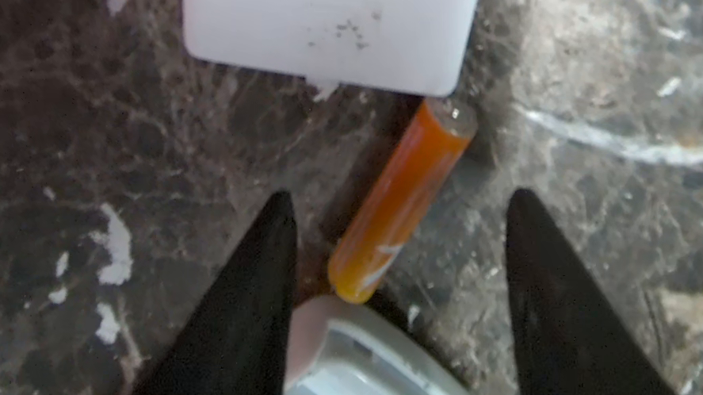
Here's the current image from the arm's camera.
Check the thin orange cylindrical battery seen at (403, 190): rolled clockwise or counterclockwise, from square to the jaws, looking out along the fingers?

CW.

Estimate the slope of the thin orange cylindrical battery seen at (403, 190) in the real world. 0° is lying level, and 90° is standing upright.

1 degree.

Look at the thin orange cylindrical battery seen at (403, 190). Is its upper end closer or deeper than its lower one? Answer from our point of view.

Closer.

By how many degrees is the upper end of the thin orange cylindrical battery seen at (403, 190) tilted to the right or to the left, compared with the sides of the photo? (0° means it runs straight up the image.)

Right by 31 degrees.

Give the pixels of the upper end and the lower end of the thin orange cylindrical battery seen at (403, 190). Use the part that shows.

(459, 97) and (339, 296)

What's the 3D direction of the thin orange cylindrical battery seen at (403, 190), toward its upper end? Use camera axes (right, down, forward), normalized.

x=0.39, y=-0.60, z=-0.70

